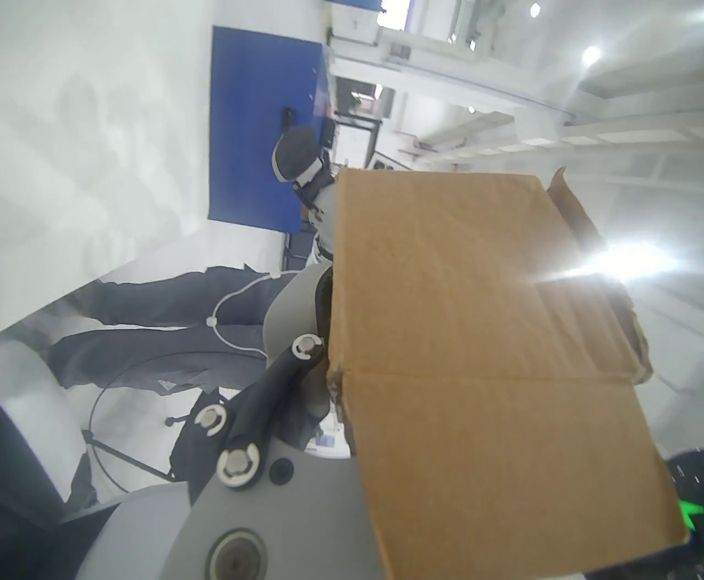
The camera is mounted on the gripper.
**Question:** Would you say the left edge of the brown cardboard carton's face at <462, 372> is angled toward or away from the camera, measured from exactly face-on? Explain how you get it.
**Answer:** Normal (right, down, forward): x=0.07, y=-0.51, z=-0.86
Result: toward

